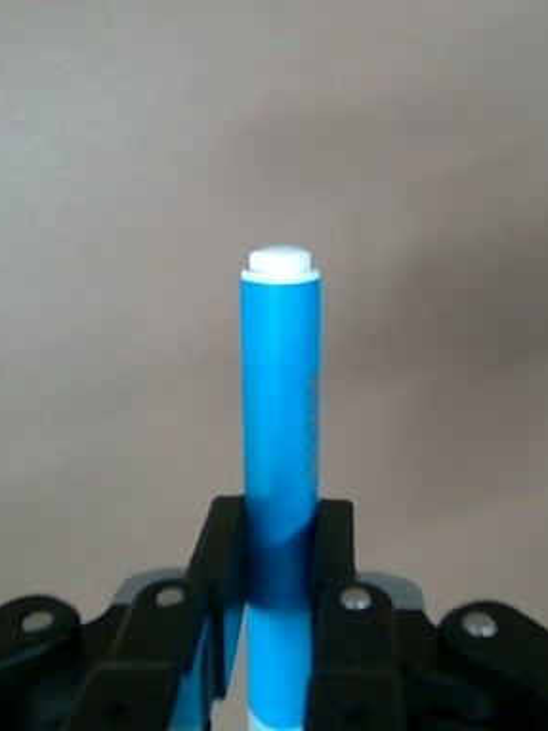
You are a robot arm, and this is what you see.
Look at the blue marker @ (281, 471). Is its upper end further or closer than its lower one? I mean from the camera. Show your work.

Ends: upper (283, 247); lower (279, 730)
Axis, lower to upper (right, down, forward): (0.00, -0.96, -0.29)
Result: Closer.

